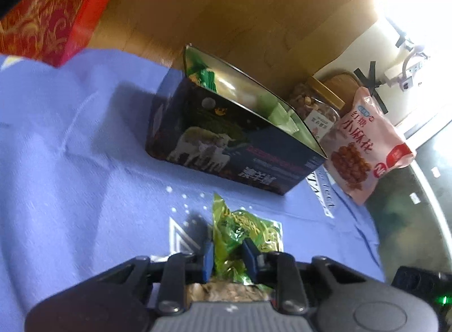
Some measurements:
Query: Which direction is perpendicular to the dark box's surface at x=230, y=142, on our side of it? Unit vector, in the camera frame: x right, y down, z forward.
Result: [0.20, 0.72, -0.67]
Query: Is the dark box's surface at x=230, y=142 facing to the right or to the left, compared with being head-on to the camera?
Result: right
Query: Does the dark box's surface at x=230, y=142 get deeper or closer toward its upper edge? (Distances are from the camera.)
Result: closer
